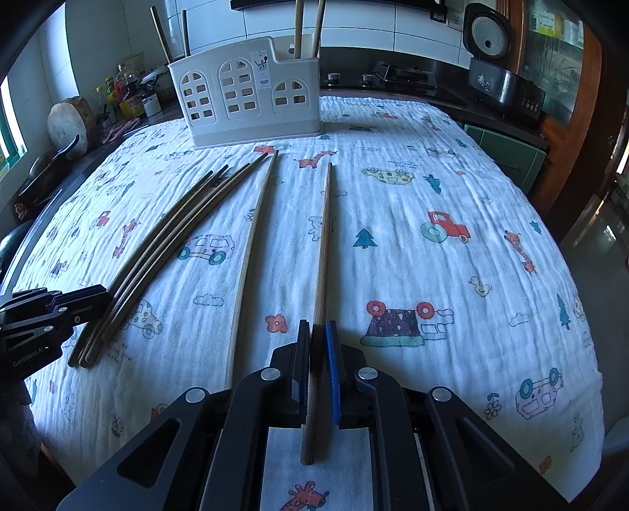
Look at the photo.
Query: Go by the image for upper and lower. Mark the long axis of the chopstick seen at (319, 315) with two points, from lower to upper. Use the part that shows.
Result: (306, 465) and (329, 163)
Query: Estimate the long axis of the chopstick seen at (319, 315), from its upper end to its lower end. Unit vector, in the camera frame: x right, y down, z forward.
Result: [-0.08, 0.78, -0.63]
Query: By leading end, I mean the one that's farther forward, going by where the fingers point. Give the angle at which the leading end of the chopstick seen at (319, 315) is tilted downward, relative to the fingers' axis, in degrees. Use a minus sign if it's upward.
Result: -39
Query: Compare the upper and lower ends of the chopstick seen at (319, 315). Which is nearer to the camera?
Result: Lower
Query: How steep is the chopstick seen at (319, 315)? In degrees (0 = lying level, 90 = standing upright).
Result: 0°
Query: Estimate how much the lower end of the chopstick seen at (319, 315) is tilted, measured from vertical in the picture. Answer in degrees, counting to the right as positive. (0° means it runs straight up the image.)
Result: -4
